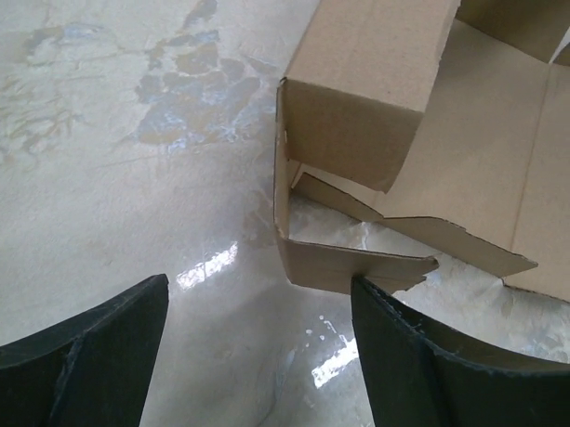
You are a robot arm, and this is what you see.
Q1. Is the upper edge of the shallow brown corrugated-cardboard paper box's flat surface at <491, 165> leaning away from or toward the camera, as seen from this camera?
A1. Away

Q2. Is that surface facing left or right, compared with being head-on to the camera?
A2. Right

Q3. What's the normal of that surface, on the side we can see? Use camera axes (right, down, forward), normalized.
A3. [0.19, -0.29, -0.94]

